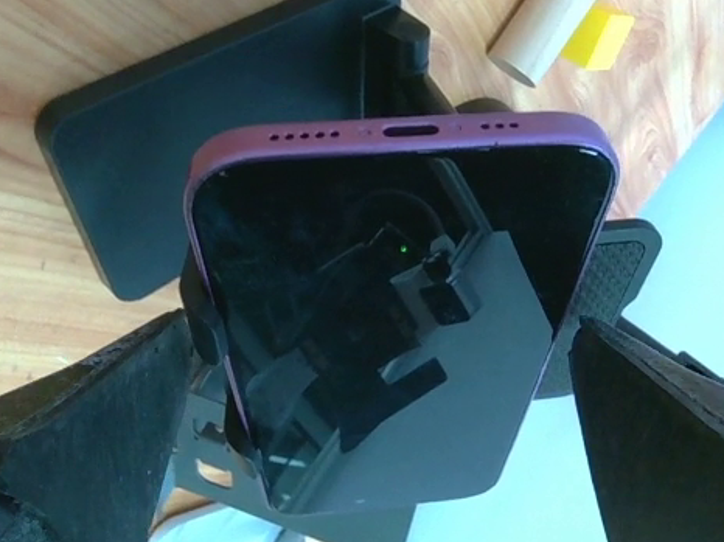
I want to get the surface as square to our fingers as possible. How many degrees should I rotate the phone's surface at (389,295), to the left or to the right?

Turn it to the left by 6°

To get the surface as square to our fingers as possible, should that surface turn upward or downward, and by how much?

Turn it downward by 10°

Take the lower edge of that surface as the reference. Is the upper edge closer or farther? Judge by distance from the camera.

Closer

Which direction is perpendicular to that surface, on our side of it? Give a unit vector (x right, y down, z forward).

[0.07, 0.67, -0.73]

